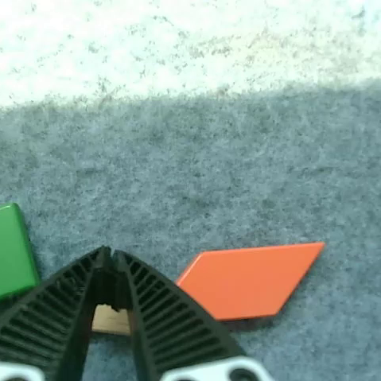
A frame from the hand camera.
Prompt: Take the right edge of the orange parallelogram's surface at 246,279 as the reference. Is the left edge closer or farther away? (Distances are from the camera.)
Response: closer

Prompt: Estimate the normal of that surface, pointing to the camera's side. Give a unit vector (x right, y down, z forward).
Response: (0.18, -0.19, -0.96)

